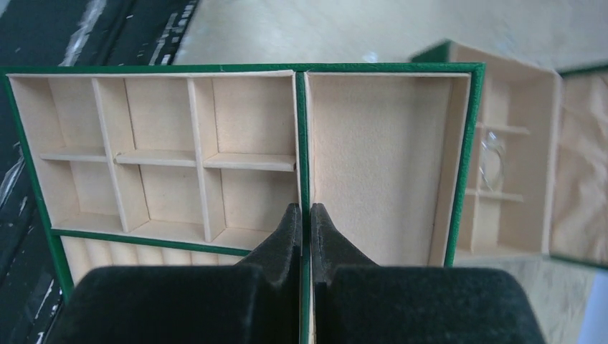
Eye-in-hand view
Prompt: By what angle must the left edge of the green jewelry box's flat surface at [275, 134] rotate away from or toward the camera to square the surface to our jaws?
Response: turn it 5 degrees toward the camera

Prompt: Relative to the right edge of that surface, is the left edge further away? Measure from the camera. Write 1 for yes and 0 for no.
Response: 1

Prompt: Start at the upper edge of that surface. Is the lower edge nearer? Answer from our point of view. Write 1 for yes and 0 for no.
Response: 0

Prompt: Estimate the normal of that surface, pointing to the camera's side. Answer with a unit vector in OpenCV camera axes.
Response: [-0.11, 0.28, -0.95]

